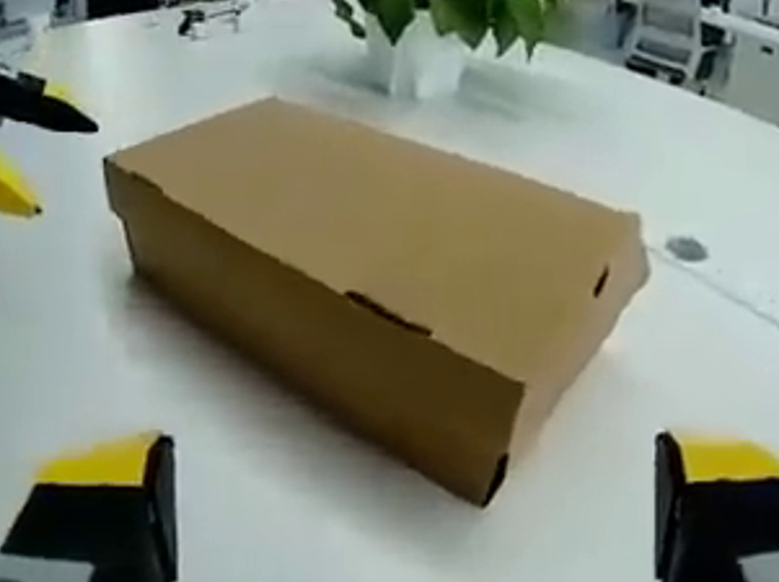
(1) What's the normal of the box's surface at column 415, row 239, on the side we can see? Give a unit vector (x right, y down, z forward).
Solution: (0.03, -0.79, -0.62)
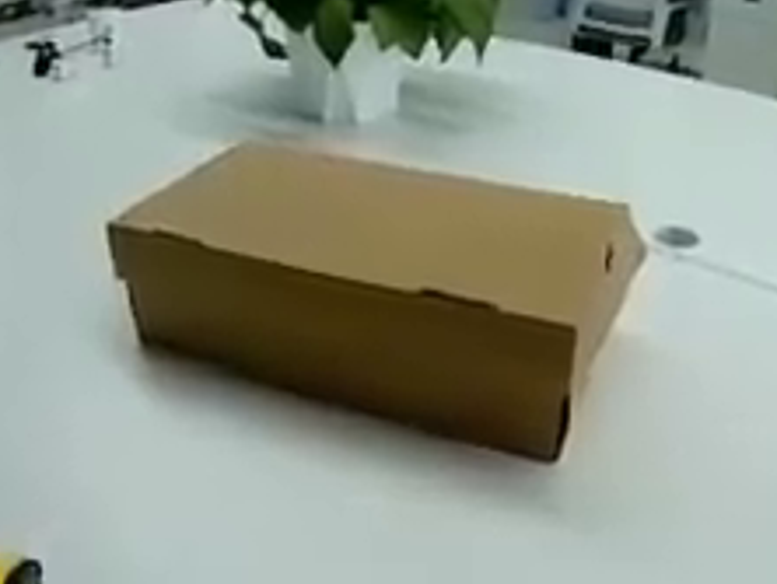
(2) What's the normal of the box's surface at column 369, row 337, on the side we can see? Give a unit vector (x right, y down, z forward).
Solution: (-0.42, 0.49, -0.76)
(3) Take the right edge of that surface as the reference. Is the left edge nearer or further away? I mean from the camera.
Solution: Further away
